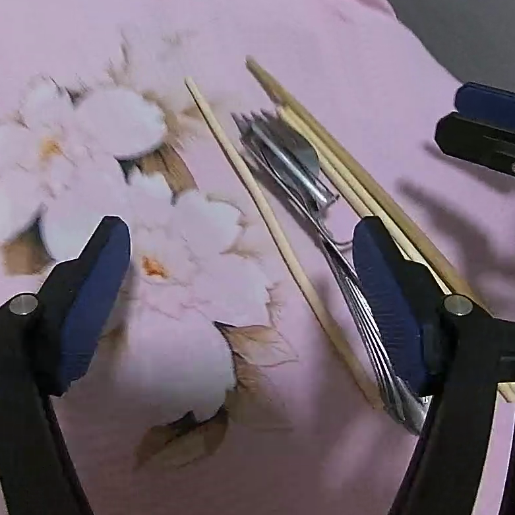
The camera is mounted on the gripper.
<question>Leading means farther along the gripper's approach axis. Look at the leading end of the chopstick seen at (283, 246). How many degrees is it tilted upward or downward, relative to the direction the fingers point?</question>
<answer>up by 33°</answer>
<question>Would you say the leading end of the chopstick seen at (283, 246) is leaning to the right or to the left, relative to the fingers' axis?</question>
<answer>left</answer>
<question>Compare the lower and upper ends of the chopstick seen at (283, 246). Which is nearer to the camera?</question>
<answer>lower</answer>
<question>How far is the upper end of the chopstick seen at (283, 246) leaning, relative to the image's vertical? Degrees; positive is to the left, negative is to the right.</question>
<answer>30</answer>
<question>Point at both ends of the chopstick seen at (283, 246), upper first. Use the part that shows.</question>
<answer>(189, 77) and (379, 410)</answer>
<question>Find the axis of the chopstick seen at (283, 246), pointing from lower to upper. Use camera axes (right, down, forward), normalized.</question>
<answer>x=-0.44, y=-0.84, z=0.32</answer>
